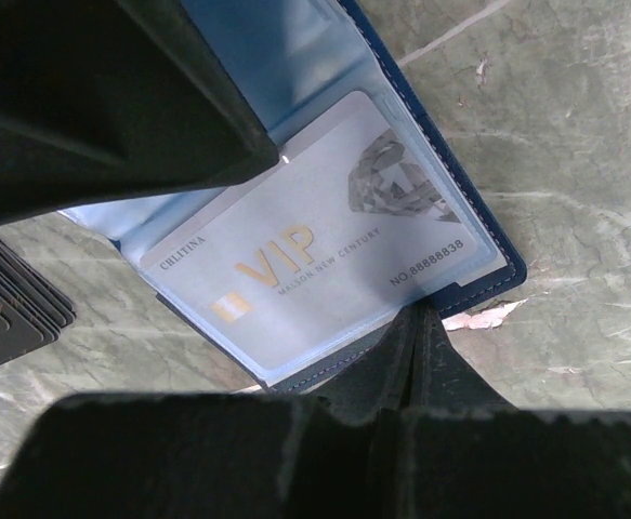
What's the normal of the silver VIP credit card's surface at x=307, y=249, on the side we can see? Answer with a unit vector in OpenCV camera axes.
(-0.20, 0.48, -0.85)

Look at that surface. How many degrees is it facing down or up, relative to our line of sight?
Down by 28 degrees.

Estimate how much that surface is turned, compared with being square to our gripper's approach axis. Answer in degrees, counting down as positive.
-22

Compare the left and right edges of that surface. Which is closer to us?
Right.

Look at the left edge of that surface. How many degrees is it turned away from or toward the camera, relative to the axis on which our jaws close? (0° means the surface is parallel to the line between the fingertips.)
Toward by 2 degrees.

